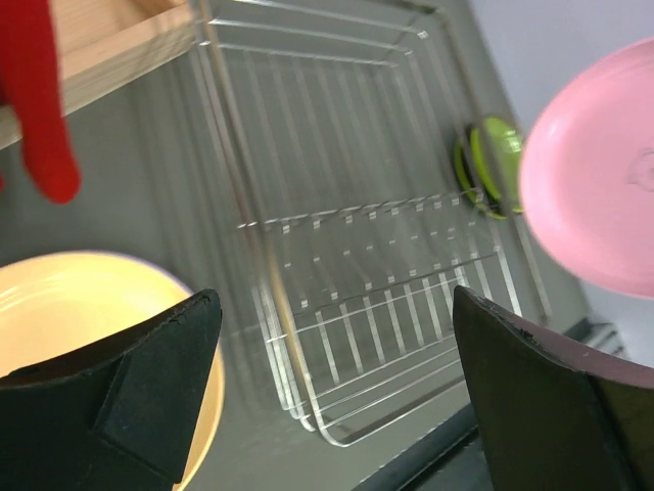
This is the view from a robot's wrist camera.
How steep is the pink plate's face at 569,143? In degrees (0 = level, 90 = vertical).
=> 66°.
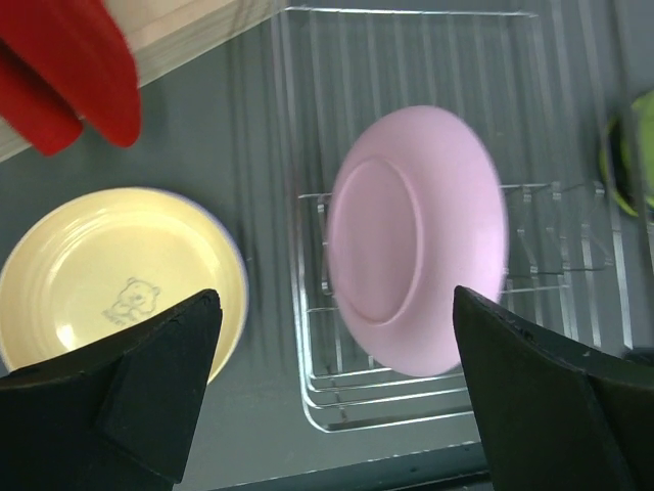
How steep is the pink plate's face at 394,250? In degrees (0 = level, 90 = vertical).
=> 69°.
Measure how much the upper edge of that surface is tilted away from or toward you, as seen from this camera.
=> 1° toward.
